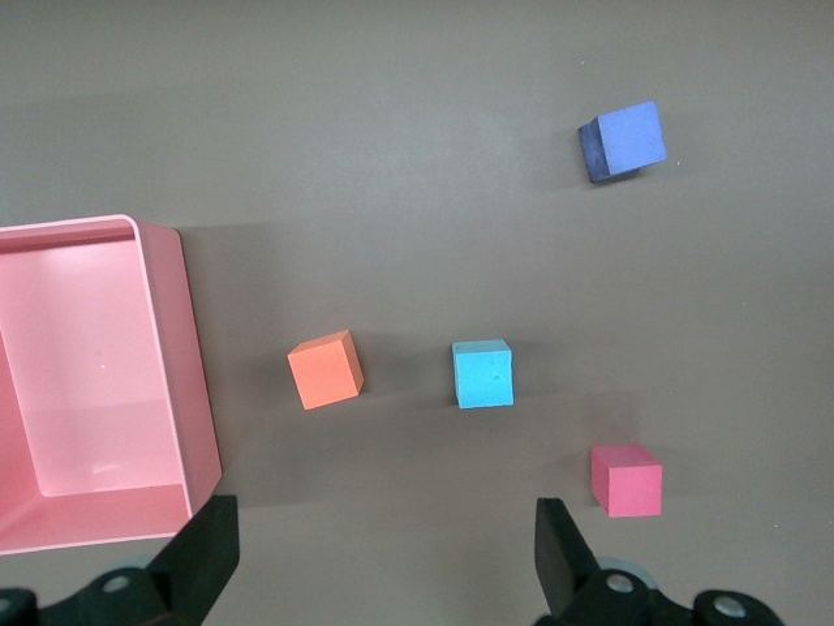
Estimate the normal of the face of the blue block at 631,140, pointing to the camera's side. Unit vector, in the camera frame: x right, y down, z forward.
(-0.02, 0.17, -0.99)
